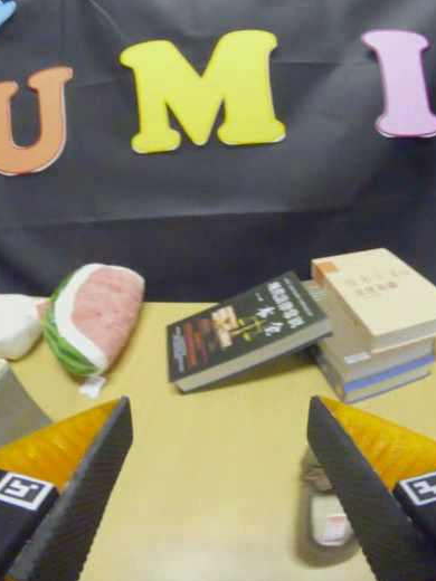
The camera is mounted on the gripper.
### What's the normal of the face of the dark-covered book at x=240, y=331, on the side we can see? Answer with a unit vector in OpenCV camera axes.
x=-0.42, y=-0.72, z=-0.54

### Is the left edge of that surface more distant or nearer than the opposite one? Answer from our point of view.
more distant

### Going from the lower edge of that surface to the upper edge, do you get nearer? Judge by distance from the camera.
no

